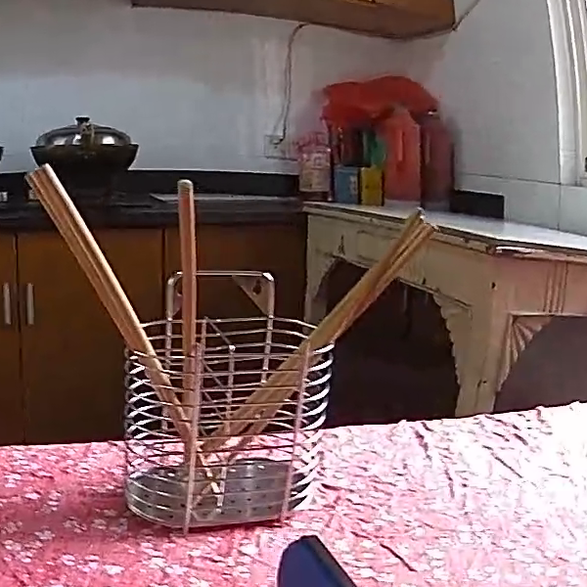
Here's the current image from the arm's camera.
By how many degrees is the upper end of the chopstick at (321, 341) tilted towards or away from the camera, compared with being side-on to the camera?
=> 9 degrees towards
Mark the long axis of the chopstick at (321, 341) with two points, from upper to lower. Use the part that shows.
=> (427, 218) and (207, 458)
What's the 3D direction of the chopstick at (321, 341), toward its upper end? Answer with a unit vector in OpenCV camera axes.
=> x=0.67, y=-0.74, z=-0.12
